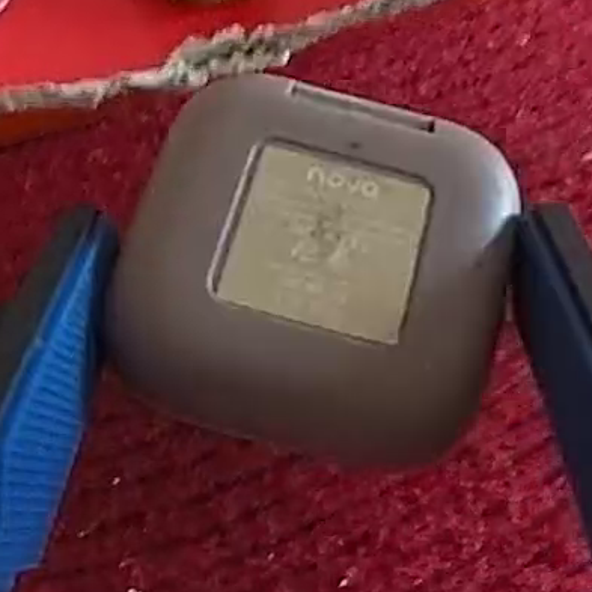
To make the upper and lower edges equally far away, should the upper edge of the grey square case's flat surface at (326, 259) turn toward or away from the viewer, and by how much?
turn it toward the viewer by 22 degrees
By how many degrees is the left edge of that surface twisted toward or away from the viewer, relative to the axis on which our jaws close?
toward by 5 degrees
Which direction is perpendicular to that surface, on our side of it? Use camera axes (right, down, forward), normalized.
x=0.09, y=-0.34, z=-0.94
